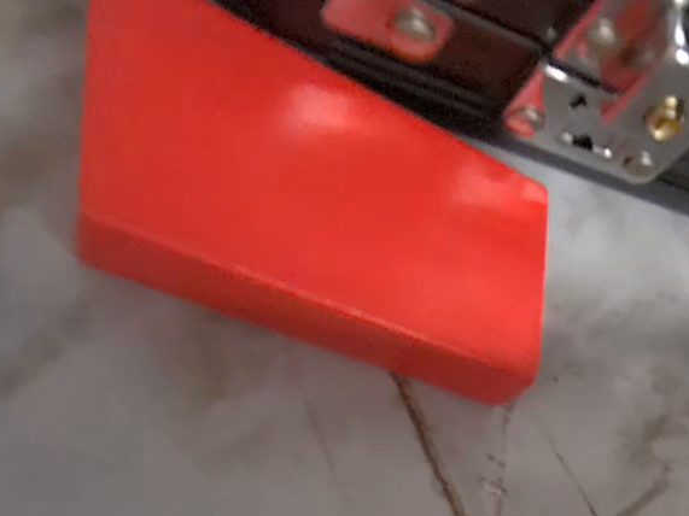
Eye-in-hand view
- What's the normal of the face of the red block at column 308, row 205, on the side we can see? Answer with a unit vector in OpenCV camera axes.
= (0.29, -0.32, -0.90)
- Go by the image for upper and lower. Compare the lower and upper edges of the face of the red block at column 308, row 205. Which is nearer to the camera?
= Lower.
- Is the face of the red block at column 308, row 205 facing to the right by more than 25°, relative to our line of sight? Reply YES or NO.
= NO
